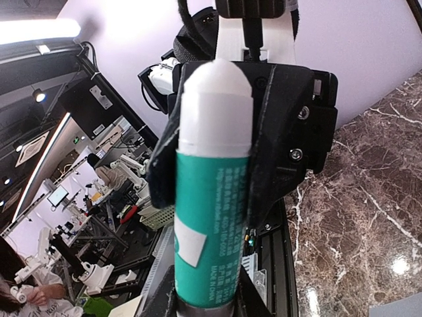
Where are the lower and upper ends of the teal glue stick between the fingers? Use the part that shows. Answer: column 206, row 308 and column 214, row 59
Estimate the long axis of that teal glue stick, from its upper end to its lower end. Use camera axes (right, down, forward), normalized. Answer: (-0.03, 0.97, 0.23)
